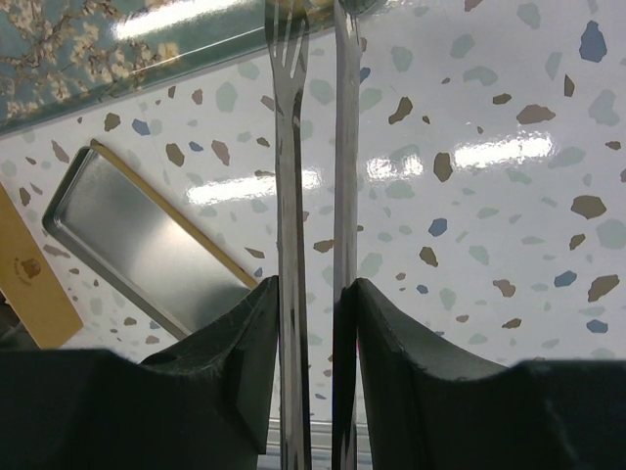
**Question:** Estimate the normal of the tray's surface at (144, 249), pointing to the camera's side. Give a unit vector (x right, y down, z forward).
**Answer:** x=-0.24, y=0.46, z=-0.85

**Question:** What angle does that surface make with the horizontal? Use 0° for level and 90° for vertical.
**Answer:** 0 degrees

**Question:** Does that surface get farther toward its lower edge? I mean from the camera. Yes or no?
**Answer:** Yes

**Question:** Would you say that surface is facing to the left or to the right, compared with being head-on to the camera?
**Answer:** Left

